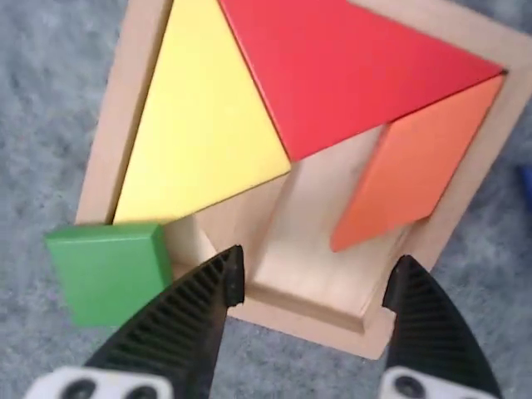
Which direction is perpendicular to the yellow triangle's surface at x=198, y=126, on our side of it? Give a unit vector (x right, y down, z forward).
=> x=-0.05, y=0.32, z=-0.95
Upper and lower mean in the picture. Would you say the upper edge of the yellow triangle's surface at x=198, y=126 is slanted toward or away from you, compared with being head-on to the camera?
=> toward
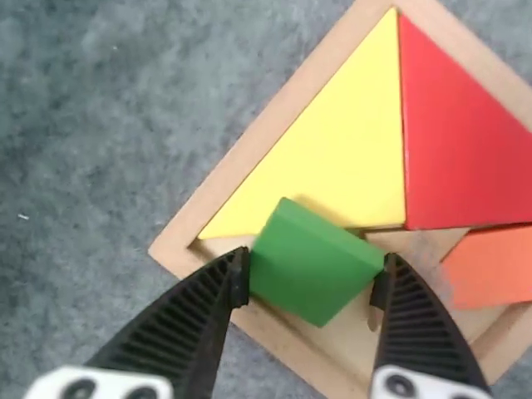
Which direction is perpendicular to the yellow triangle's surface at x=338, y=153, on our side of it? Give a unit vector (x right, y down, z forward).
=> x=-0.01, y=0.13, z=-0.99
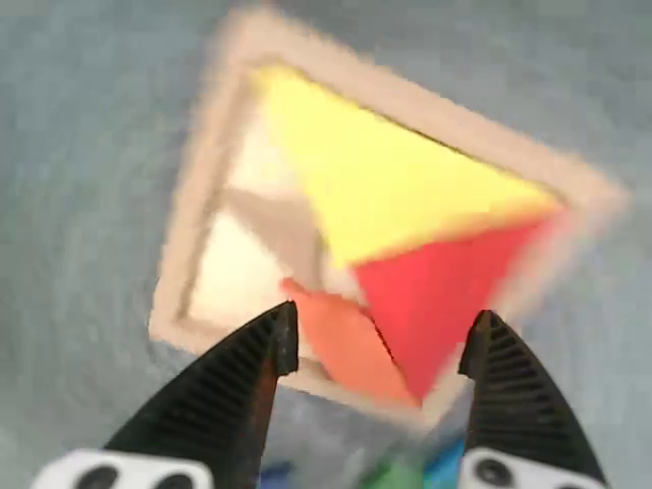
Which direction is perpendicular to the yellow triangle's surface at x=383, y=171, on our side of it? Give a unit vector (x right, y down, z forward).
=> x=-0.18, y=0.41, z=-0.89
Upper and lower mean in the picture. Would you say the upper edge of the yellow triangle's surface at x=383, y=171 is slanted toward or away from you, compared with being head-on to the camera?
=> toward
